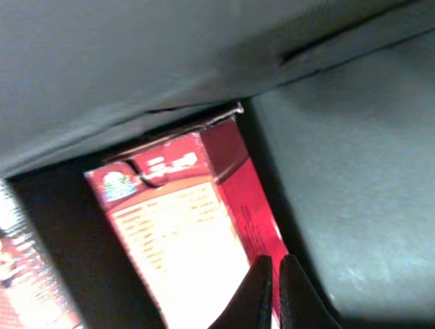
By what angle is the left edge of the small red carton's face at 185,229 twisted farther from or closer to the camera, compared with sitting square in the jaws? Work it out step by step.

Normal (right, down, forward): (-0.39, 0.24, -0.89)
Line between the fingertips: (0.98, 0.01, -0.18)
Result: 13 degrees farther from the camera.

